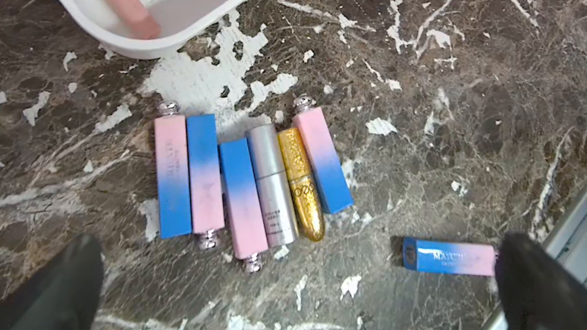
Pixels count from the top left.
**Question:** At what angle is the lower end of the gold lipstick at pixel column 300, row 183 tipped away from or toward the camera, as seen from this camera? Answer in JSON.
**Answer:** {"direction": "away", "degrees": 4}

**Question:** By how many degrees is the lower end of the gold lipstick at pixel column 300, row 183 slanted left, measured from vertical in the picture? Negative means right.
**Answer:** -14

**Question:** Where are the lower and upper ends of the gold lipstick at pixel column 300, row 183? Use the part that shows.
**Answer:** column 315, row 242 and column 287, row 129

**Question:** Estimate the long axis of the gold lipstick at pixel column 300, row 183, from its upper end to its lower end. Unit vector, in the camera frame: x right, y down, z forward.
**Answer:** (0.27, 0.96, 0.03)

